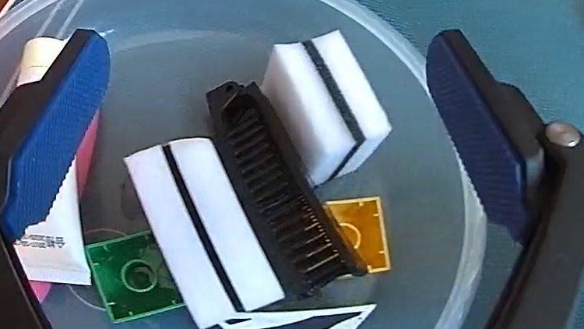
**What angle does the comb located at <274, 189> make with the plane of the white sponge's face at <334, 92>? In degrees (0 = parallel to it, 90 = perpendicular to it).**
9 degrees

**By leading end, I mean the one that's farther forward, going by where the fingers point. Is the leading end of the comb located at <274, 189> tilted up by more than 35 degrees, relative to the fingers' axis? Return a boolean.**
false

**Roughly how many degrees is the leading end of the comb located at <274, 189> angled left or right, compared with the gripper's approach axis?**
21 degrees left

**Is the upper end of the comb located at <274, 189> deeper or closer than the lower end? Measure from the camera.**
deeper

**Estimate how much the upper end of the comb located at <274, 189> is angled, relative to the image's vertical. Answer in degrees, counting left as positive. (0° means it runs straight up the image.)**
26

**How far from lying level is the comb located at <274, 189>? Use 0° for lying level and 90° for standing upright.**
11 degrees

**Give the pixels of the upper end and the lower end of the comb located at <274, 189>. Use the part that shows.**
<226, 83> and <326, 292>

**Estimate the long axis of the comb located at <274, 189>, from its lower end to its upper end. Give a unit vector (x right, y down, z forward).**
(-0.40, -0.81, 0.44)

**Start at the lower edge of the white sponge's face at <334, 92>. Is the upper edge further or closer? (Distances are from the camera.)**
further

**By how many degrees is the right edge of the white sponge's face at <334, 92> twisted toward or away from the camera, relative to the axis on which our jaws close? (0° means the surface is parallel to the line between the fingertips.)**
5 degrees away

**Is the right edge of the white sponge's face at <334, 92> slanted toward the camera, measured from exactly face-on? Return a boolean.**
false

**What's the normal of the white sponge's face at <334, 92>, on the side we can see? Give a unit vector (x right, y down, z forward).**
(0.14, -0.37, -0.92)

